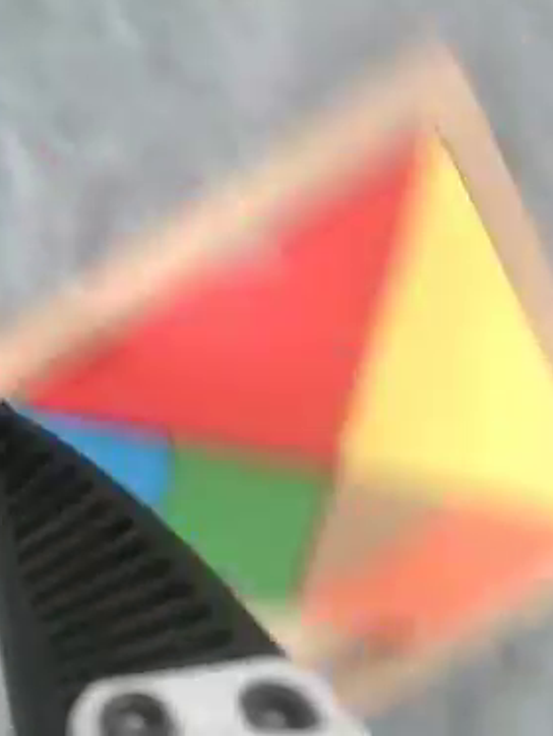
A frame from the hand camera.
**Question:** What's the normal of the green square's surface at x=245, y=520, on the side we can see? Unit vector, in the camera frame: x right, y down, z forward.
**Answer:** x=0.39, y=0.35, z=-0.85

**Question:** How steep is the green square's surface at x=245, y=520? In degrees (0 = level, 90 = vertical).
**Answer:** 3 deg.

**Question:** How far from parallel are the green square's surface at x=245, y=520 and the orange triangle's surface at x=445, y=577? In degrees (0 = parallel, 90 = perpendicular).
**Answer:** 5 deg.

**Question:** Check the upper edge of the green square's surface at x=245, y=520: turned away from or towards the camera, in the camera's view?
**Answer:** Towards.

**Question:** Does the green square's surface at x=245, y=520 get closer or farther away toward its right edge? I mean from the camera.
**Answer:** Farther away.

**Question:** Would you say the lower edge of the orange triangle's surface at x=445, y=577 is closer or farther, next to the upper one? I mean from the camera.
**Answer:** Farther.

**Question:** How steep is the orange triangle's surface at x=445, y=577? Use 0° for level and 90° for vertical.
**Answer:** 7 deg.

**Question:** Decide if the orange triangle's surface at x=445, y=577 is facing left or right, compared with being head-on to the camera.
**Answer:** Right.

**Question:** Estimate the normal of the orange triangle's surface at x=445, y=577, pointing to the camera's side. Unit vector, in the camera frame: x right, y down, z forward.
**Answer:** x=0.40, y=0.42, z=-0.81

